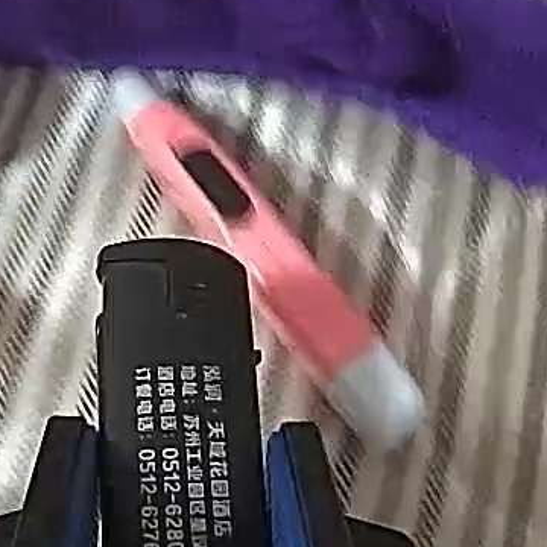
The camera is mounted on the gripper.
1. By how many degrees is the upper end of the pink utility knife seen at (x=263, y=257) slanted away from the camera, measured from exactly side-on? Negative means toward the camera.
23
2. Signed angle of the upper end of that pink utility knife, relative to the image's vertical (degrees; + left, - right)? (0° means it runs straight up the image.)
39
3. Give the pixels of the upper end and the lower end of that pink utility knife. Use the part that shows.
(x=116, y=75) and (x=409, y=439)
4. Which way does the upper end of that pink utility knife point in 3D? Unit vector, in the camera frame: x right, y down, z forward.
(-0.59, -0.73, 0.34)
